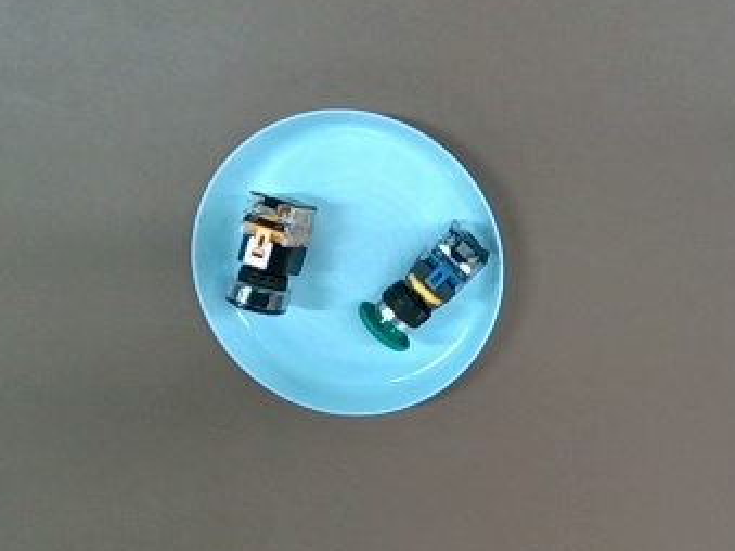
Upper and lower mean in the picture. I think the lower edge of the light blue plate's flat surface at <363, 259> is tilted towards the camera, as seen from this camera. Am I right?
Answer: no
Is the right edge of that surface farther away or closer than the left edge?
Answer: closer
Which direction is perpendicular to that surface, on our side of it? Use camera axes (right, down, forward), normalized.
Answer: x=-0.24, y=0.22, z=-0.95
